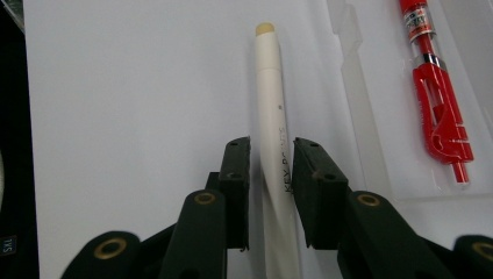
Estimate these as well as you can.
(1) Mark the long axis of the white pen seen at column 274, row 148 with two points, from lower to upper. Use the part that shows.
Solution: column 283, row 278 and column 264, row 23
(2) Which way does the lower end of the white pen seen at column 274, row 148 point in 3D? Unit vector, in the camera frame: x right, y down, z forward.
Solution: x=0.04, y=0.96, z=-0.29
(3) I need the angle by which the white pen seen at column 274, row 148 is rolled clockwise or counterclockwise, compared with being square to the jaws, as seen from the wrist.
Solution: 3° CCW
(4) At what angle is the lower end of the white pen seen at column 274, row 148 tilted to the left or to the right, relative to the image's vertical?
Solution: 4° right
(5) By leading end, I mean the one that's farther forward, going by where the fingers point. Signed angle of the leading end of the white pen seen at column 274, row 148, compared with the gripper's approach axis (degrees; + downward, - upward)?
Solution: -55
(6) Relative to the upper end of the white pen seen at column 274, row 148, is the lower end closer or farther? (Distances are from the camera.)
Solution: closer
